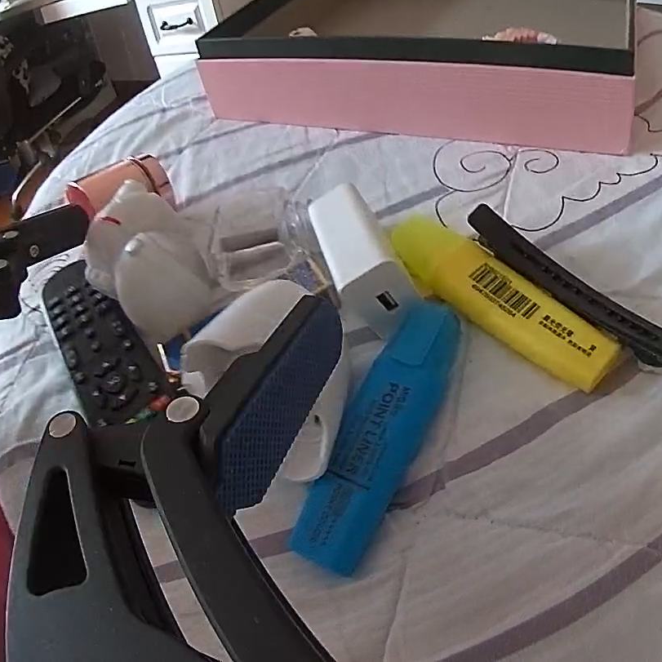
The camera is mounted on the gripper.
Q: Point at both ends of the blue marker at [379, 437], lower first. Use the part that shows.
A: [323, 566] and [439, 304]
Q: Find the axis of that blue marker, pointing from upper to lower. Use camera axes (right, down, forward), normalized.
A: x=-0.48, y=0.80, z=-0.37
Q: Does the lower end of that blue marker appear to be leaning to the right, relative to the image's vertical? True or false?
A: false
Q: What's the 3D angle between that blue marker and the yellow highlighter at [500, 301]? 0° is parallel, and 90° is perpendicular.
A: 64 degrees
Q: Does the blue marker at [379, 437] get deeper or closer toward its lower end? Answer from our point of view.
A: closer
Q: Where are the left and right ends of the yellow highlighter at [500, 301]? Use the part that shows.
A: [397, 224] and [608, 373]
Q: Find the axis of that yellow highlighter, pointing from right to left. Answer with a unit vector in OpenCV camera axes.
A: x=-0.53, y=-0.58, z=0.61
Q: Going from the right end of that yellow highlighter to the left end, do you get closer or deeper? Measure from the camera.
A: deeper
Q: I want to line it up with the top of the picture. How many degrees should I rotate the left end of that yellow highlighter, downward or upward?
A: turn it 35 degrees down
